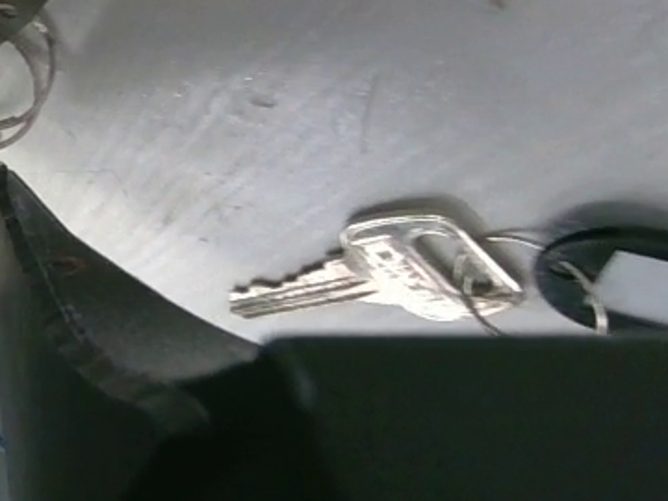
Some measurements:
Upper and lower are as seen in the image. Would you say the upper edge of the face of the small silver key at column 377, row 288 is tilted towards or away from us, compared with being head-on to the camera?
towards
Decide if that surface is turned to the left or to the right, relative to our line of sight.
left
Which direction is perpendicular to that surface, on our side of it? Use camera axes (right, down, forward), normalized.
x=-0.26, y=0.74, z=-0.62
